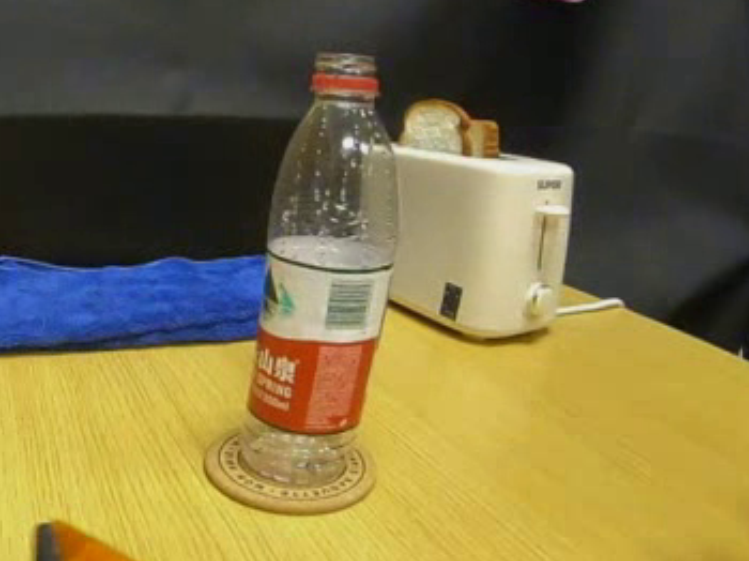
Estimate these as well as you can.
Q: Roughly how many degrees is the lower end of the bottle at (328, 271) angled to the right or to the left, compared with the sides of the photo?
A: Left by 7 degrees
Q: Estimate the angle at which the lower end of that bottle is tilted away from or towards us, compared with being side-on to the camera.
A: Away by 12 degrees
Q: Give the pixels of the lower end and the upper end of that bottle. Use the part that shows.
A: (285, 485) and (340, 53)
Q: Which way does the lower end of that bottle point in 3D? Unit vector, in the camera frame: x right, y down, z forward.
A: x=-0.13, y=0.97, z=0.19
